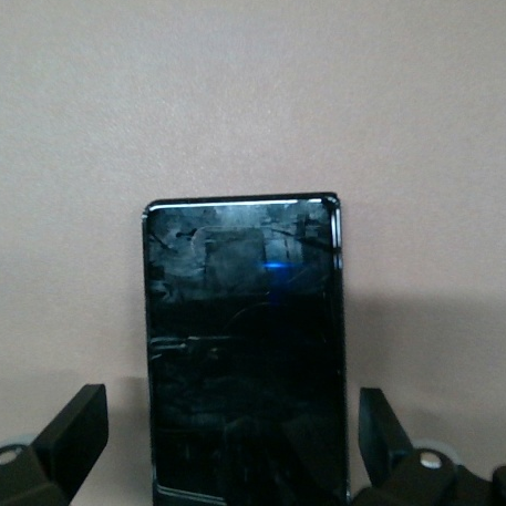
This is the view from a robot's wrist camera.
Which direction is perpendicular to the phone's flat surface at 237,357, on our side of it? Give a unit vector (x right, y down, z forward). (-0.12, 0.01, -0.99)
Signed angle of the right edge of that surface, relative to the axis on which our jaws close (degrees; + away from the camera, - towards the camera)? -6
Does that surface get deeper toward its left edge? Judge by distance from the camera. Yes.
